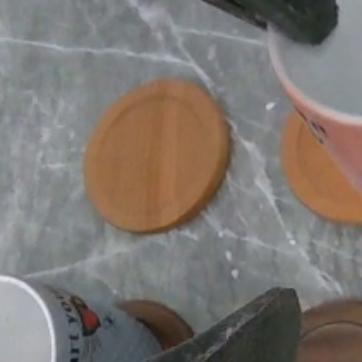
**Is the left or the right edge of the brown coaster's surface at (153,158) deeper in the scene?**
the left edge

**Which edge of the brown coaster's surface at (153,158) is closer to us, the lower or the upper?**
the lower edge

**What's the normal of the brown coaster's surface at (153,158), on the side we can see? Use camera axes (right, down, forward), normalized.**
(-0.56, -0.29, -0.78)

